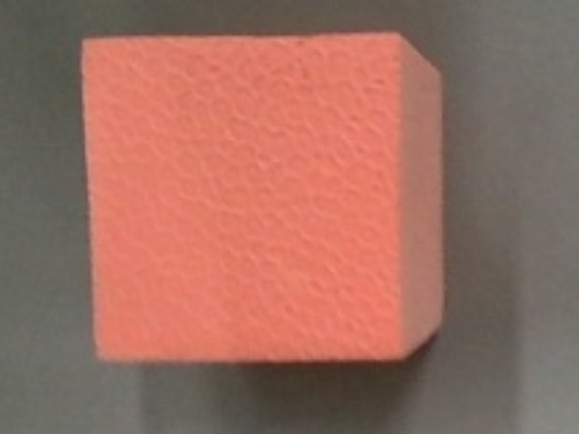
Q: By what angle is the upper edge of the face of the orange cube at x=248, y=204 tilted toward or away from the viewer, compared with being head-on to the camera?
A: Away by 1°.
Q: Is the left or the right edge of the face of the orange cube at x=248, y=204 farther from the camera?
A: Left.
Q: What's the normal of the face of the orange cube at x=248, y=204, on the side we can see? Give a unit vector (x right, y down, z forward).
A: [-0.27, -0.01, -0.96]
